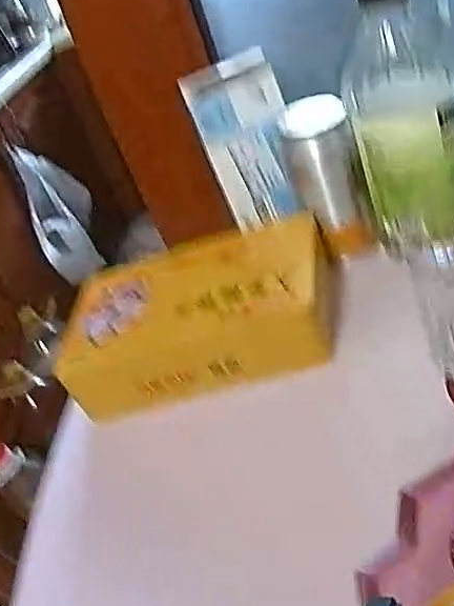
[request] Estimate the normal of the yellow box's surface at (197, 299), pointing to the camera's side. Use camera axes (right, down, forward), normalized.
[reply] (-0.37, -0.71, -0.60)
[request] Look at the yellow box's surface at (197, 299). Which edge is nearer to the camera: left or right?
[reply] The right edge.
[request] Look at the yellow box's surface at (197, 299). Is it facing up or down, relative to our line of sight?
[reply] Up.
